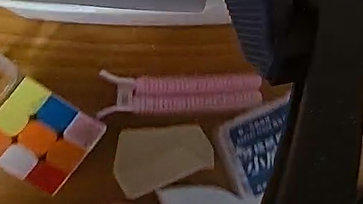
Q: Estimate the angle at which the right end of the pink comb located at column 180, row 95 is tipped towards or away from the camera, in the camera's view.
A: 11 deg away from the camera
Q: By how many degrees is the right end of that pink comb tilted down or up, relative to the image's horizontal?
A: 2 deg up
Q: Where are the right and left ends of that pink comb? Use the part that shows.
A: column 262, row 89 and column 98, row 94
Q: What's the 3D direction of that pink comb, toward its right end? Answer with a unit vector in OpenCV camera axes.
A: x=0.98, y=-0.01, z=0.18
